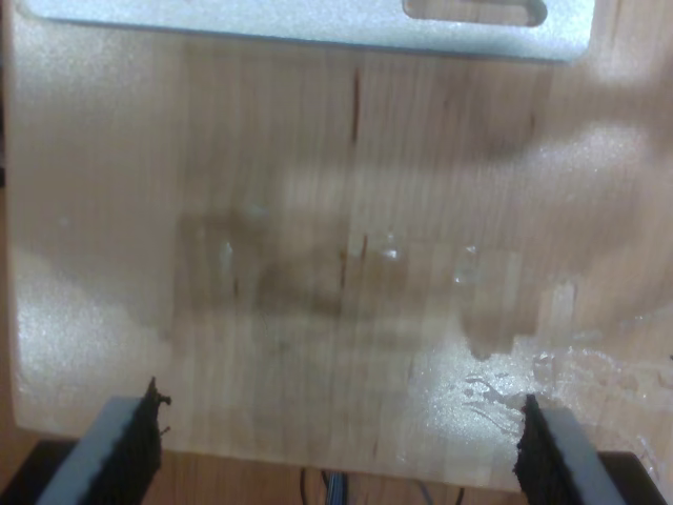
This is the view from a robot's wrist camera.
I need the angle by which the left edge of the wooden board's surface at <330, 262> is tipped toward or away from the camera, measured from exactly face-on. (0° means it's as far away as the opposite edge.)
5 degrees away
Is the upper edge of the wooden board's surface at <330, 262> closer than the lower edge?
yes
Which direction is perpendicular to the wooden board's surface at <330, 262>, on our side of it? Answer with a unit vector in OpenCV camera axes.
[-0.07, 0.24, -0.97]
